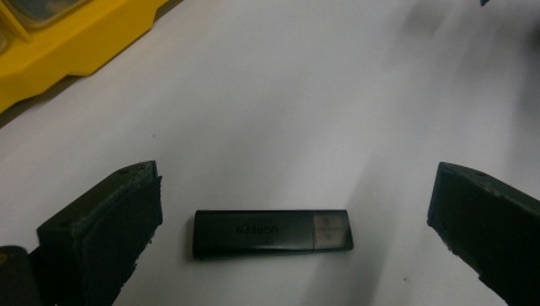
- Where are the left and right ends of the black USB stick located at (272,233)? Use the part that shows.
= (193,232) and (352,233)
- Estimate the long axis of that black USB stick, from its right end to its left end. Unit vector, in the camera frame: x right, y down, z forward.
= (-1.00, -0.03, -0.08)
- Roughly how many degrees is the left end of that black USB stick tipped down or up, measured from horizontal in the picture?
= 0°
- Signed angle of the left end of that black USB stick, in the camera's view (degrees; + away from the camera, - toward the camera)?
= -6
